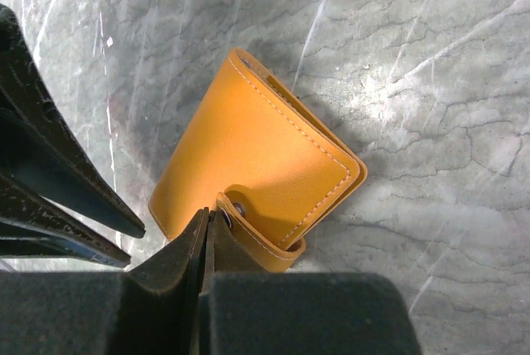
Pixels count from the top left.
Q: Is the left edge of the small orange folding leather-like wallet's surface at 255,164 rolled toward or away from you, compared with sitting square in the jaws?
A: Away from me
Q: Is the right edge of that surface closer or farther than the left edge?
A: Closer
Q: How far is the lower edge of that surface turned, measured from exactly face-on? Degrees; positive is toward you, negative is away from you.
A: -7
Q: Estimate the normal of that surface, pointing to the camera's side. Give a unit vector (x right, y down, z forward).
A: (-0.56, 0.13, -0.82)
